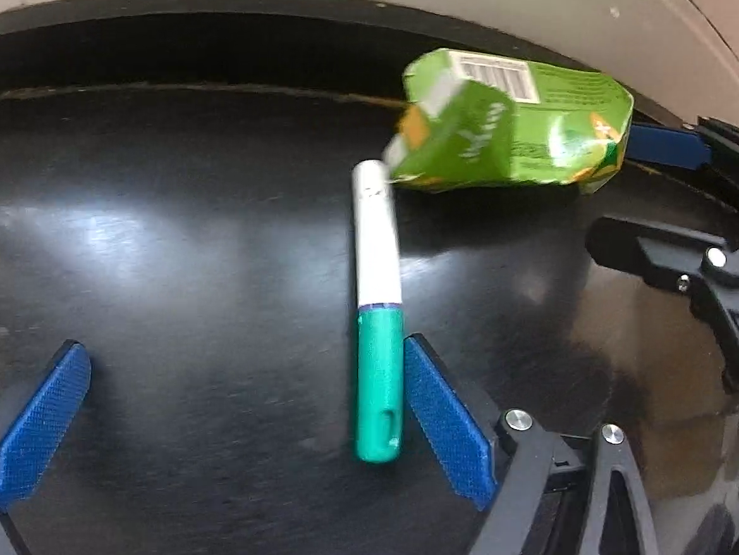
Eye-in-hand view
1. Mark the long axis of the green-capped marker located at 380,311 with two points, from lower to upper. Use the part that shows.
379,462 and 367,160
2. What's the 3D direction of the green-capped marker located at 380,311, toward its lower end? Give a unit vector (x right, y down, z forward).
x=0.06, y=0.96, z=-0.27
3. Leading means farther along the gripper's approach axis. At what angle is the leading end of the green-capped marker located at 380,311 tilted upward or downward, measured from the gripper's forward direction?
53° upward
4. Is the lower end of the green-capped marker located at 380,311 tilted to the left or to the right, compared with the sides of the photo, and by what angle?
2° to the right
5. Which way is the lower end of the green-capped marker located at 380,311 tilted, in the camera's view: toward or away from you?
toward me
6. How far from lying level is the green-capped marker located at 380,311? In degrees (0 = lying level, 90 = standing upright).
1°
